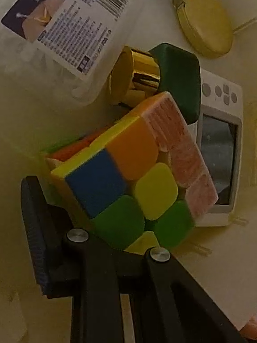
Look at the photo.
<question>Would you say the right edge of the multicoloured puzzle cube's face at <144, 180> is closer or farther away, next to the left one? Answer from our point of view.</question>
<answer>farther away</answer>
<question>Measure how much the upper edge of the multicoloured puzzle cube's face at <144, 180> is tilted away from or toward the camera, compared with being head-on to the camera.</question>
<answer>toward by 6°</answer>
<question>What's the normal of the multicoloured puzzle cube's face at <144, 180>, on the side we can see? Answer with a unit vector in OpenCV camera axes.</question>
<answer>[0.49, 0.06, -0.87]</answer>
